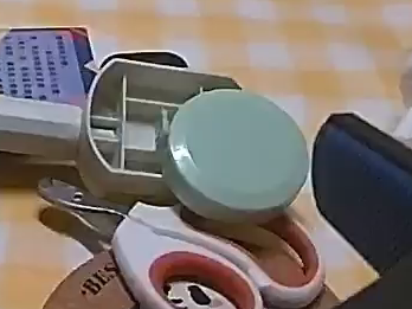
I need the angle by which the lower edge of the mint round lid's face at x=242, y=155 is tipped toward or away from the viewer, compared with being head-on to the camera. 36° toward
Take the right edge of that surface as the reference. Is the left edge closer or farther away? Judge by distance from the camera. closer
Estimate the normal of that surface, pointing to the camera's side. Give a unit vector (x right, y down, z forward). x=0.22, y=-0.56, z=-0.80
